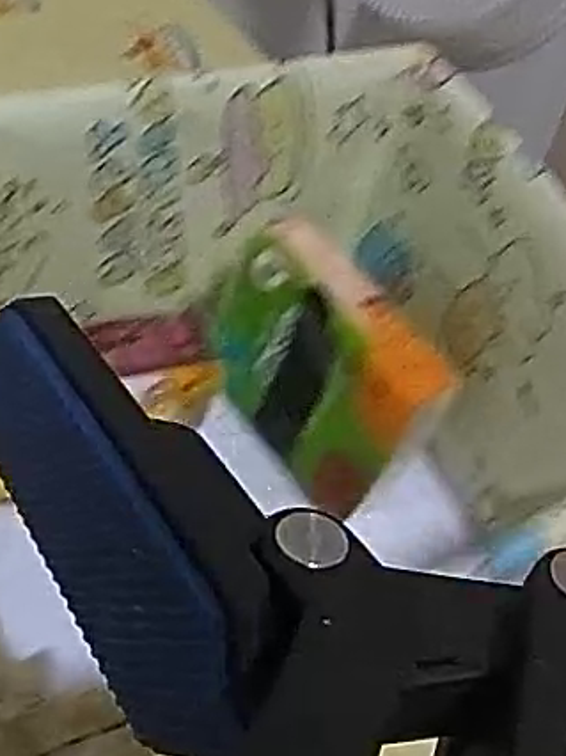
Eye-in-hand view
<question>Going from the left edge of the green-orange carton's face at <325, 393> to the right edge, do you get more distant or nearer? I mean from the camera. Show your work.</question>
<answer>Normal (right, down, forward): x=-0.70, y=0.28, z=-0.65
Result: Nearer.</answer>
